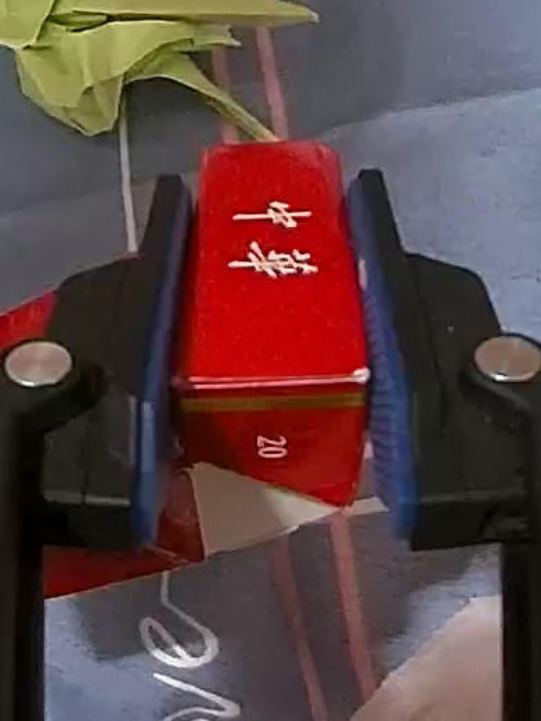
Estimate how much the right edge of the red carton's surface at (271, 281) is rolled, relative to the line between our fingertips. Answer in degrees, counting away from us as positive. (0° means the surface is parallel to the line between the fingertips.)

-1

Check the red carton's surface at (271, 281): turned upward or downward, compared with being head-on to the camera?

Upward

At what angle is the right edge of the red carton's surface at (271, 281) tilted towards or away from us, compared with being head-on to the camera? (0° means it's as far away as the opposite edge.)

1 degree towards us

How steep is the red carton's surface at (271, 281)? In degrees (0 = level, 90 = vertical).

28 degrees

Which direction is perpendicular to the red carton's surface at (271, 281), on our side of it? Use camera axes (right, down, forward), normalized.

(-0.02, -0.64, -0.77)

